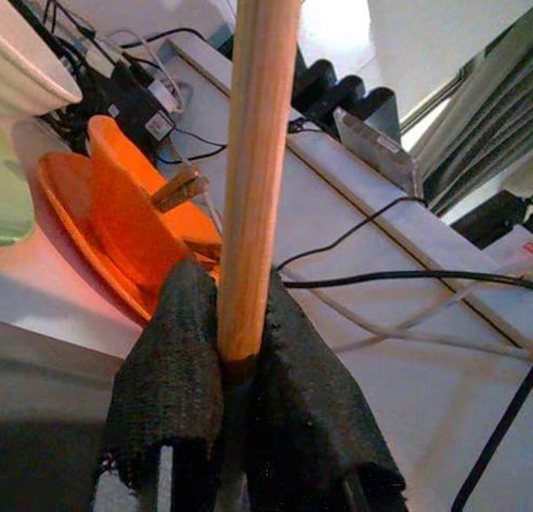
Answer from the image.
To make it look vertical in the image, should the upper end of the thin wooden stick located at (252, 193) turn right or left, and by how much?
turn it 5 degrees left

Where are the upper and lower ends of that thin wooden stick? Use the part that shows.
(268, 0) and (237, 366)

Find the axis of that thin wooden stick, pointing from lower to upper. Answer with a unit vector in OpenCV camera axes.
(0.09, -0.98, -0.18)

